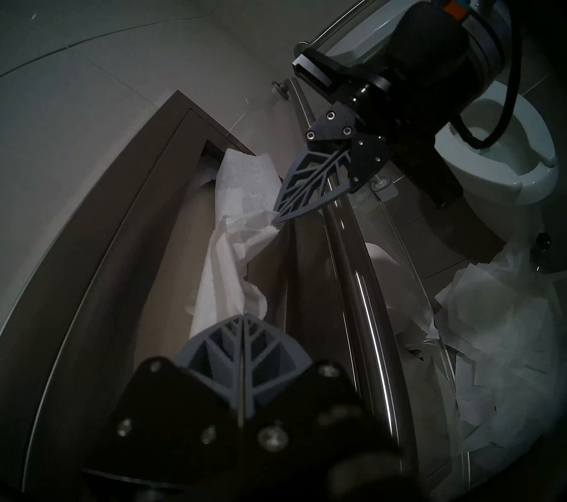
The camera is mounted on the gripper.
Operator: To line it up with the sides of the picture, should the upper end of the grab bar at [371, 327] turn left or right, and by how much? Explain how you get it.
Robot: Ends: upper [331, 200]; lower [400, 475]
Result: turn it 14 deg right
